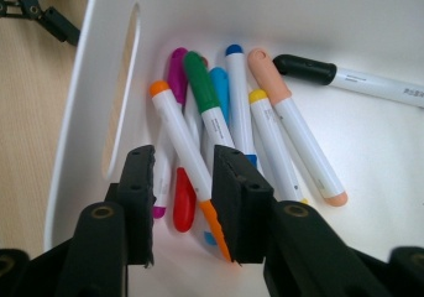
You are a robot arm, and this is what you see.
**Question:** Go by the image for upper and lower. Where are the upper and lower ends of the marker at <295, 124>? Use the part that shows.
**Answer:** <252, 50> and <340, 205>

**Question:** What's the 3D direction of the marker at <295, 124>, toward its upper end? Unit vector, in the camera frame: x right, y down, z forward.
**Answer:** x=-0.46, y=-0.89, z=0.01

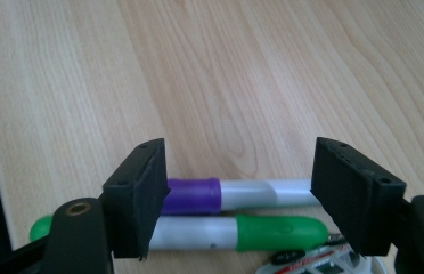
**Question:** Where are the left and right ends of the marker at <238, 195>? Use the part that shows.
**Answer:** <162, 197> and <318, 192>

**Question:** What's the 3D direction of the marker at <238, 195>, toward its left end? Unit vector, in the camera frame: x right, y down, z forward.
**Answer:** x=-0.99, y=-0.01, z=-0.15

